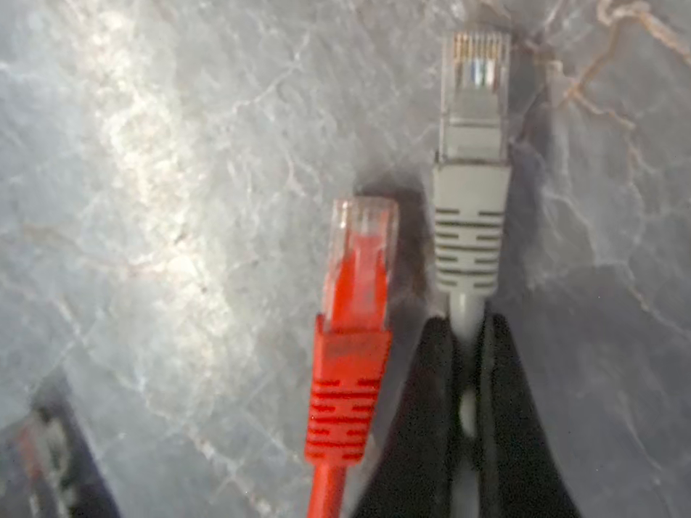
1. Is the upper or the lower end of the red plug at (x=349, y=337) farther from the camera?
the lower end
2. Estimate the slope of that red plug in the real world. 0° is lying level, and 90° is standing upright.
6°
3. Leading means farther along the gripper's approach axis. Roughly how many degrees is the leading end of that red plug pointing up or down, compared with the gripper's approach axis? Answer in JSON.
{"direction": "up", "degrees": 61}
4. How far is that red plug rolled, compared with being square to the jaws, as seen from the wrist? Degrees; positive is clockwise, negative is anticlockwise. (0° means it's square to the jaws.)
8
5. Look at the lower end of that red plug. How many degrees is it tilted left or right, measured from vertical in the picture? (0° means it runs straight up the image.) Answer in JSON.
{"direction": "left", "degrees": 7}
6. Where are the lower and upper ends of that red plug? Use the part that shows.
(x=328, y=517) and (x=365, y=196)
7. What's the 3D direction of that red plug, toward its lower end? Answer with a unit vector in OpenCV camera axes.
[-0.09, 0.94, 0.33]
